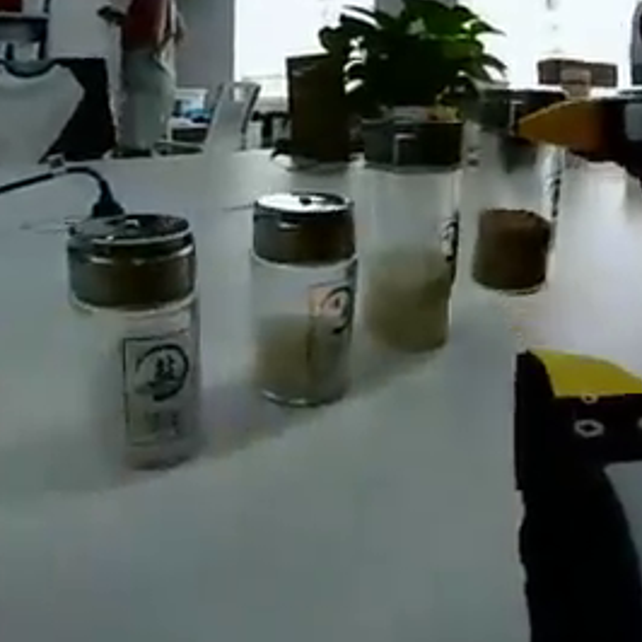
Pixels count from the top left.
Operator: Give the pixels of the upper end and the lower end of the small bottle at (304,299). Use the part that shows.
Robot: (306,194) and (300,404)
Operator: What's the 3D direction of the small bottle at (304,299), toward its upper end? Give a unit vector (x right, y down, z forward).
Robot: x=0.03, y=-0.93, z=-0.35
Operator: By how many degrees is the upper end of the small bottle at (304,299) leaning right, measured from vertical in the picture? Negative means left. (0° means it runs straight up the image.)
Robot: 2
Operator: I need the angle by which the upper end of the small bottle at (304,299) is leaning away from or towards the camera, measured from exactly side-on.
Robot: 19° towards
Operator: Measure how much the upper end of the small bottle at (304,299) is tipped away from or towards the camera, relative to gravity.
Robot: 3° away
